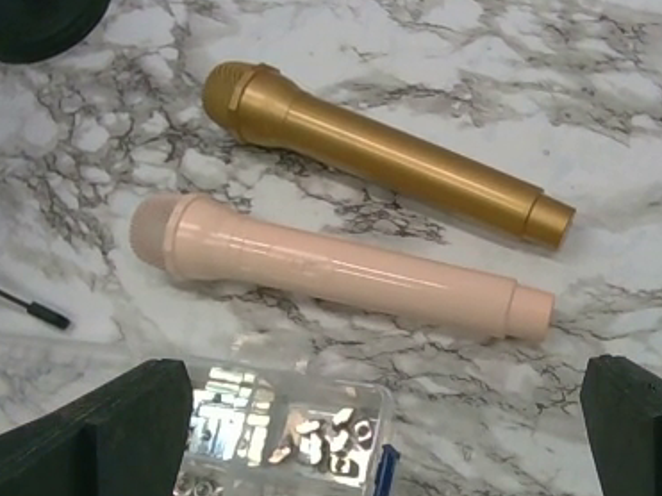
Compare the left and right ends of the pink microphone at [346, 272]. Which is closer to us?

the right end

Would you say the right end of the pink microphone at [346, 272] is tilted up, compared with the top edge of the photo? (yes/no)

no

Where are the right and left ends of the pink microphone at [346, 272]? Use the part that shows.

[549, 319] and [131, 223]

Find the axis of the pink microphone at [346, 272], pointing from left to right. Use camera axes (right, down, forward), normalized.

[0.93, 0.21, -0.30]

